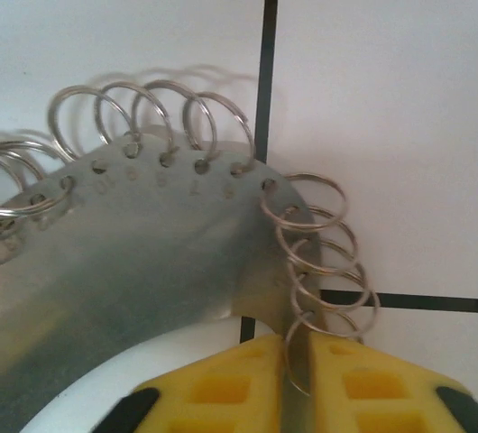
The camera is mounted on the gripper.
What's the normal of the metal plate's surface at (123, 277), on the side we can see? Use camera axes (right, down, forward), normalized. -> (-0.09, -0.04, -1.00)
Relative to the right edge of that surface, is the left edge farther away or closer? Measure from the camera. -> farther away
